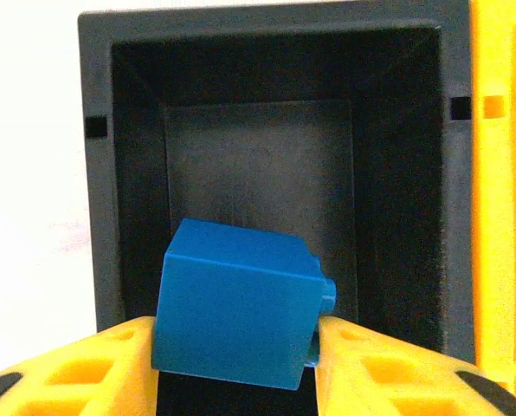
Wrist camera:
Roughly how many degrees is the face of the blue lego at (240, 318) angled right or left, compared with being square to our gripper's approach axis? 1° right
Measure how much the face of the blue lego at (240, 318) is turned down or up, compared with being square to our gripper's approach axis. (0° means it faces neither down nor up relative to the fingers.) 14° up
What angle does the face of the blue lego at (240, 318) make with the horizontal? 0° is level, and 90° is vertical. 9°
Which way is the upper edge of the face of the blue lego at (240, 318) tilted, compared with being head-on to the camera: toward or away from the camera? toward the camera
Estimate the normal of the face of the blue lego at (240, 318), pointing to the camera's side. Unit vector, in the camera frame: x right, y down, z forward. [0.08, 0.20, -0.98]
